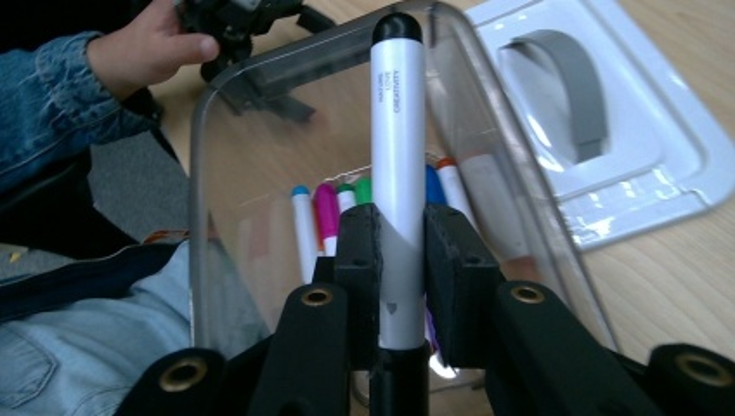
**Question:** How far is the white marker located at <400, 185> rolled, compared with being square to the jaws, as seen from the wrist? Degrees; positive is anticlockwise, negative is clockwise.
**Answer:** 0

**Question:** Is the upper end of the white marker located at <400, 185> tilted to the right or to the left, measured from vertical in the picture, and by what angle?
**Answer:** 0 deg

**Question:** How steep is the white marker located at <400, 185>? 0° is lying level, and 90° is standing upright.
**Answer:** 18 deg

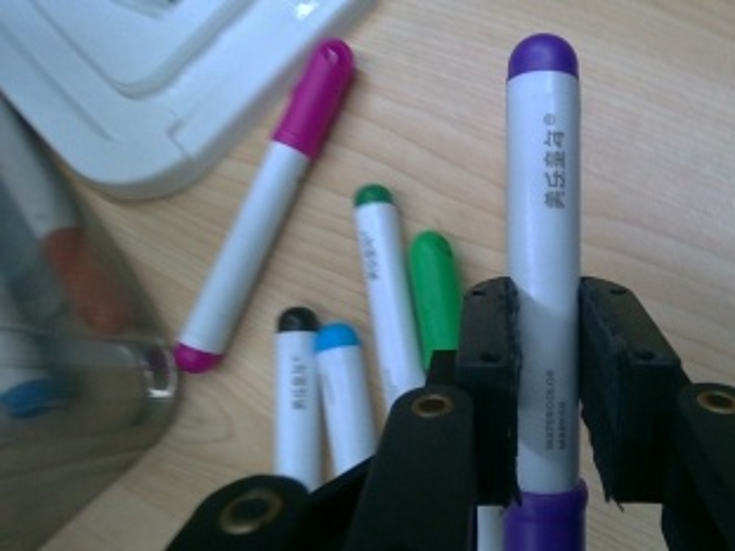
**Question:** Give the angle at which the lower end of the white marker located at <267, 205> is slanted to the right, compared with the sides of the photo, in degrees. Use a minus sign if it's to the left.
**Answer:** -26

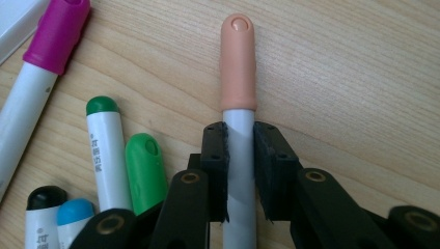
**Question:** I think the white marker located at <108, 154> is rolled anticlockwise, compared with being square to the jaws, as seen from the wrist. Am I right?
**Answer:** yes

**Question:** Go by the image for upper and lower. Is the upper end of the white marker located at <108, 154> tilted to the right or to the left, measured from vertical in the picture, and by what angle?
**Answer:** to the left by 8 deg

